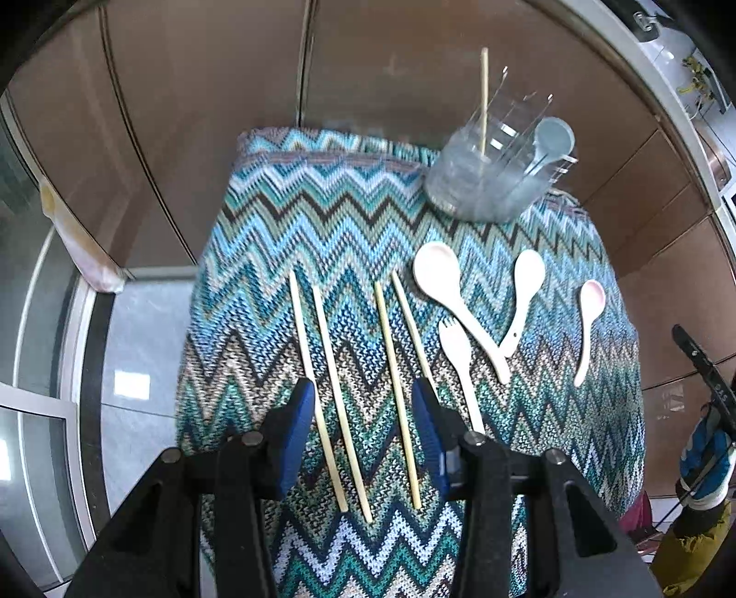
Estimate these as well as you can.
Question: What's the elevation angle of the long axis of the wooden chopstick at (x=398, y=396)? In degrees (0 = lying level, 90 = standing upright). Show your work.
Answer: Ends: upper (x=376, y=281); lower (x=418, y=509)
Axis, lower to upper (right, down, forward): [-0.17, -0.93, 0.34]
Up: [0.21, -0.38, -0.90]
Result: 1 degree

